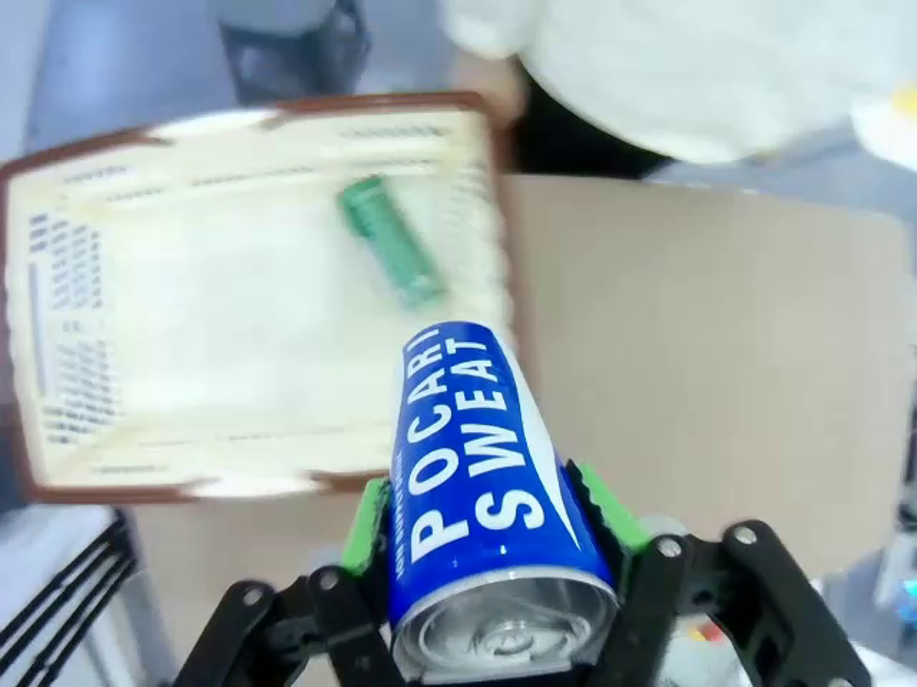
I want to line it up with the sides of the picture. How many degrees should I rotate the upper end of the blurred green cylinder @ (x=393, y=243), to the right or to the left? turn it to the right by 34°
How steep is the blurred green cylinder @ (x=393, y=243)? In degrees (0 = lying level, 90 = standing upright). 2°
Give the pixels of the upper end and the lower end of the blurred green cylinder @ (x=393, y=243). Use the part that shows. (x=352, y=183) and (x=433, y=304)
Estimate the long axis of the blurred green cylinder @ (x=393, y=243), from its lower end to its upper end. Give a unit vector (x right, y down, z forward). [-0.55, -0.83, -0.11]
